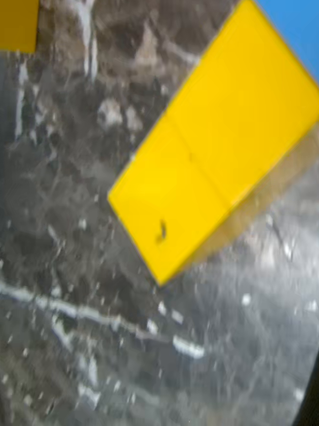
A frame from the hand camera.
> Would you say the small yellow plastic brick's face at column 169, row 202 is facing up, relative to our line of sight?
no
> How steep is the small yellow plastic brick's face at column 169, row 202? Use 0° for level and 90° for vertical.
1°
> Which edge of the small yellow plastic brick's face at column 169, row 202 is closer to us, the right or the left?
the right edge
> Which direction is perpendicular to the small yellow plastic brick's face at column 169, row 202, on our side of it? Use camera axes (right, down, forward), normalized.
[-0.78, 0.26, -0.57]
